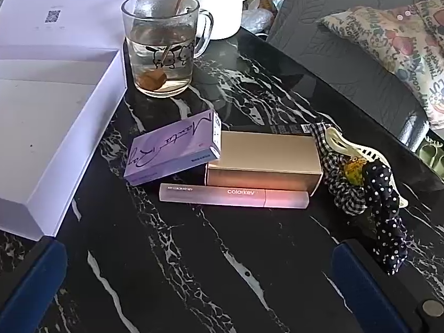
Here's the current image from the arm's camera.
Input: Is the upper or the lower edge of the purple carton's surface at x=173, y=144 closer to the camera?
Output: lower
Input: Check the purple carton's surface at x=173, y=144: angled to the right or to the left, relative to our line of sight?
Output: left
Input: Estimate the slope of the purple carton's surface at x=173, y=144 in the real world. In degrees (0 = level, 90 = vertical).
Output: 30°
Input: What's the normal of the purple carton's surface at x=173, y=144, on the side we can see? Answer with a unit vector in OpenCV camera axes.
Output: (-0.42, -0.58, -0.69)
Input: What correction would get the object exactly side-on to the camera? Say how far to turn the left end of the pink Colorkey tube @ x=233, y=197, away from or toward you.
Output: turn it away from me by 5°
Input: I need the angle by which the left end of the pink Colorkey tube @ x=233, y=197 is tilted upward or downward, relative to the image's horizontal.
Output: up by 3°
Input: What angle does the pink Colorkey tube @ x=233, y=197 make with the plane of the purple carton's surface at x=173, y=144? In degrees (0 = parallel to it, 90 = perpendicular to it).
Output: 29°
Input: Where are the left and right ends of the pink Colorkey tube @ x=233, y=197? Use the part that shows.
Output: x=158, y=192 and x=308, y=200
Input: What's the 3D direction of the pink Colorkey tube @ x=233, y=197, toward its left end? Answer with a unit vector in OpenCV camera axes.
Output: (-1.00, -0.06, -0.05)
